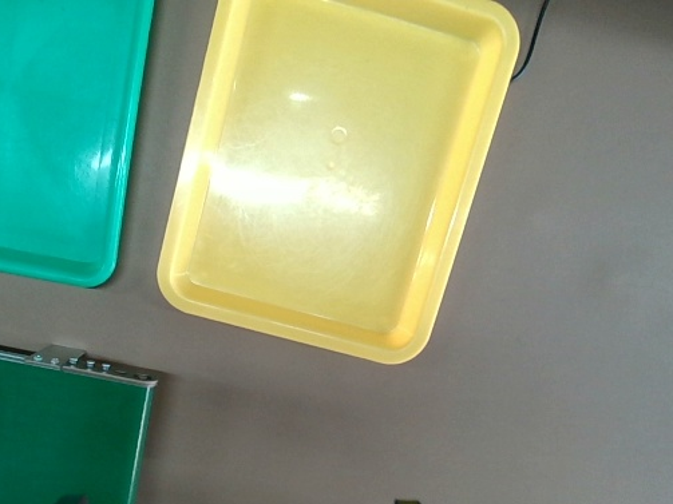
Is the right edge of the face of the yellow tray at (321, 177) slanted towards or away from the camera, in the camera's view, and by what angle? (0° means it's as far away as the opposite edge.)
5° away
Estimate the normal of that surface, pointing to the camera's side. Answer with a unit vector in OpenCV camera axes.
x=0.12, y=0.03, z=-0.99
